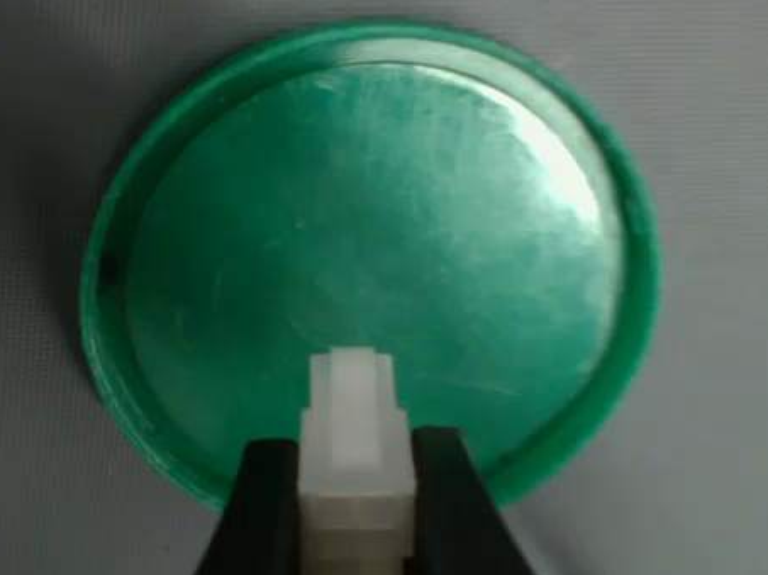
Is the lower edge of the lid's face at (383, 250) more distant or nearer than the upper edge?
more distant
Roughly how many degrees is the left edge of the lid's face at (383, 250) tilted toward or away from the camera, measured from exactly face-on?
9° toward the camera
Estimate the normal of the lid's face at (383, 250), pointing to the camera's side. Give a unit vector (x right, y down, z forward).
x=0.15, y=0.46, z=-0.87
